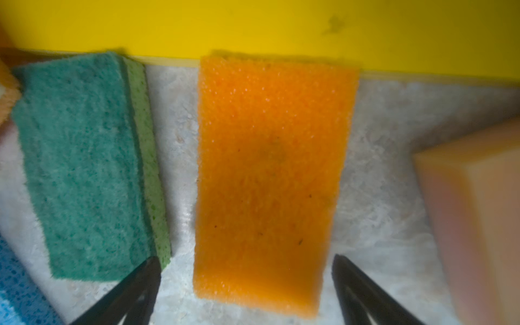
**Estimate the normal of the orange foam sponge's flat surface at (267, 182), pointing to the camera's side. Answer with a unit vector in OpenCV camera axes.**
x=-0.08, y=0.17, z=-0.98

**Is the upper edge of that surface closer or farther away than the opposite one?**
Closer

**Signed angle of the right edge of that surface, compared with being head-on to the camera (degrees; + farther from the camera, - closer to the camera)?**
-2

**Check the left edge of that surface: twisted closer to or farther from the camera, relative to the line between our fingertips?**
Farther

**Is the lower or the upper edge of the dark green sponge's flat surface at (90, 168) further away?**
Lower

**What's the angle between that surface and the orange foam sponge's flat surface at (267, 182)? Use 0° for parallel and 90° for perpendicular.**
1°

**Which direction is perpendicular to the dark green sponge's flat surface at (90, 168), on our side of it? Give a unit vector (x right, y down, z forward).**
x=-0.05, y=0.18, z=-0.98

